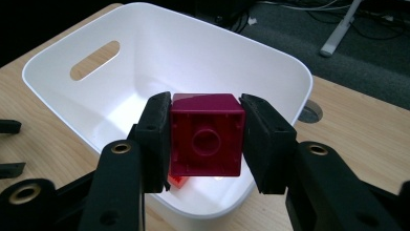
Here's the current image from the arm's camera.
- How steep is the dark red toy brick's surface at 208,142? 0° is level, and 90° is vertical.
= 54 degrees
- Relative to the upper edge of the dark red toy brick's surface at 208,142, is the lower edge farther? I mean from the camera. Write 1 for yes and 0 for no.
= 1
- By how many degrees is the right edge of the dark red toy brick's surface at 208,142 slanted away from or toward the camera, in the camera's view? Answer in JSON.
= {"direction": "away", "degrees": 6}
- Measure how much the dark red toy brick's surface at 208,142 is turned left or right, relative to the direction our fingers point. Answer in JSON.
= {"direction": "none", "degrees": 0}
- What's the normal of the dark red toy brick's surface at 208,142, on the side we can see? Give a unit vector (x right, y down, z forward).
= [0.08, 0.29, -0.95]
